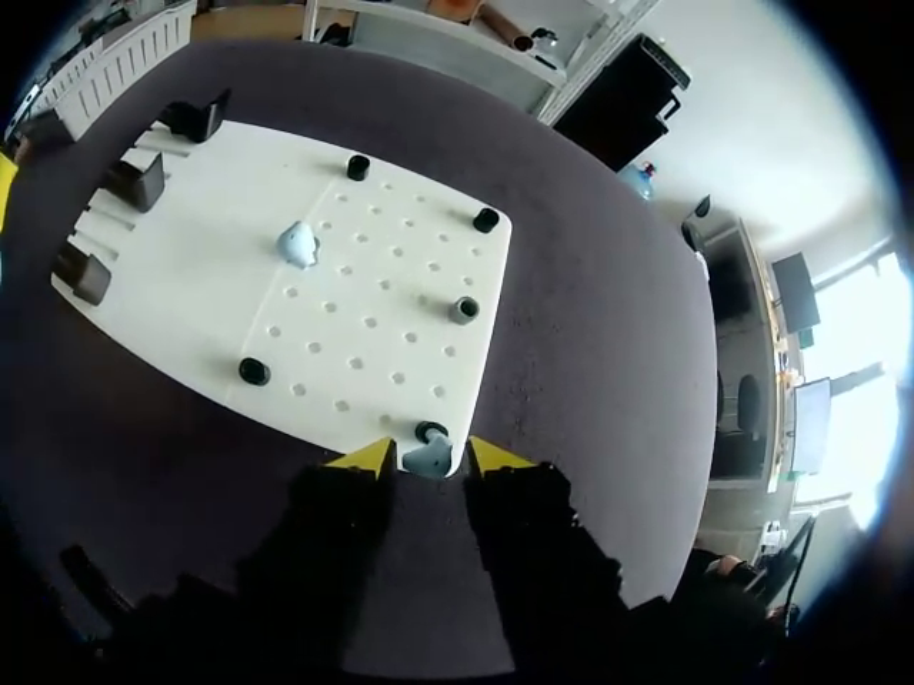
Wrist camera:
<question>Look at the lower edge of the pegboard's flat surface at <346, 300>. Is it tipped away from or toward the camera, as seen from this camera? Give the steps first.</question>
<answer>Normal (right, down, forward): (0.39, -0.21, -0.90)
Result: Toward</answer>
